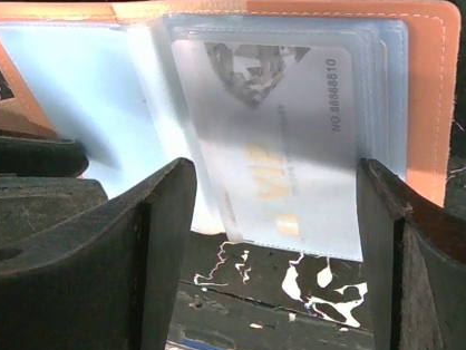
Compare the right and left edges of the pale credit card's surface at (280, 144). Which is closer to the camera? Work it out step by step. Normal (right, down, forward): [-0.35, 0.68, -0.64]
Result: Right
